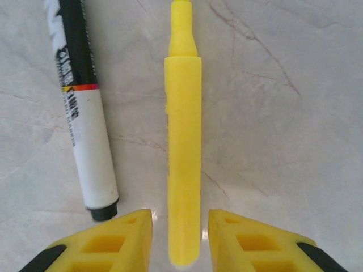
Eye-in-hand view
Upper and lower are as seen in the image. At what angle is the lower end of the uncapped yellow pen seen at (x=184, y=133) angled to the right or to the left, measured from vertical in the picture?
Right by 1 degree.
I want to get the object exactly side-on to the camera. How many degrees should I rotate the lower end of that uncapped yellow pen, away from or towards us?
Turn it towards us by 16 degrees.
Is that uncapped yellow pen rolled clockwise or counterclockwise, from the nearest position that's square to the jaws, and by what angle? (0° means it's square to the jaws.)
CCW by 1 degree.
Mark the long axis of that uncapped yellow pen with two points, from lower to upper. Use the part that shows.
(x=186, y=266) and (x=182, y=0)
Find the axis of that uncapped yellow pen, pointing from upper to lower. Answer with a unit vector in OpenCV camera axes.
x=0.02, y=0.98, z=0.22
